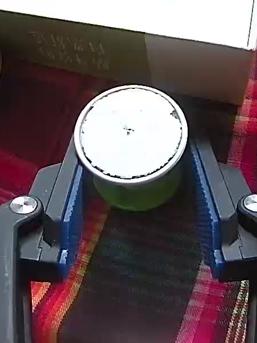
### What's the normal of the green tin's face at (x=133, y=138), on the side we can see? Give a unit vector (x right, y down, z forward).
[-0.10, -0.36, -0.93]

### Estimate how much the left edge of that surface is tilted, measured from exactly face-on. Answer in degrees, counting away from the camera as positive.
6

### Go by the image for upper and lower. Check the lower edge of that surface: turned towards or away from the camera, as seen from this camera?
towards

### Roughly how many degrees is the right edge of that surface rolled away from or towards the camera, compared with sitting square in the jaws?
5° towards

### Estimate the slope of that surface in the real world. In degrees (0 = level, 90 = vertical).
3°

